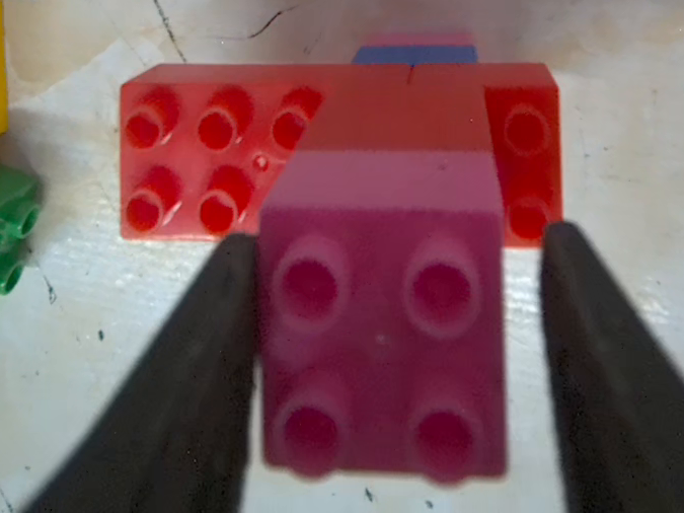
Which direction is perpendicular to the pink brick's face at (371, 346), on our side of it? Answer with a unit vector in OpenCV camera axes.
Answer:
(-0.14, 0.38, -0.91)
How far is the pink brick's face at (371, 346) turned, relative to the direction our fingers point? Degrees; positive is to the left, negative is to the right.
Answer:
4
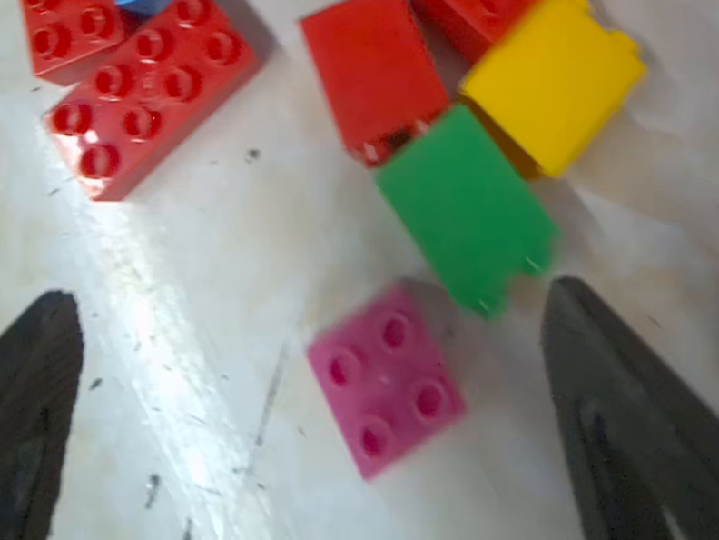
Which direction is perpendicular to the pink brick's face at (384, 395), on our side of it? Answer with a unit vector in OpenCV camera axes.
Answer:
(0.01, 0.04, -1.00)
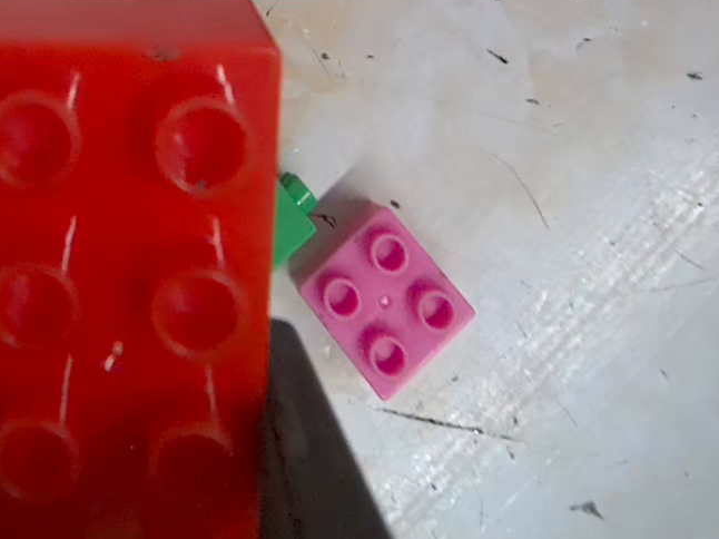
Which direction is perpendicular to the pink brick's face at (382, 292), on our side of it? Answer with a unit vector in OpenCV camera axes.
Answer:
(0.17, 0.11, -0.98)
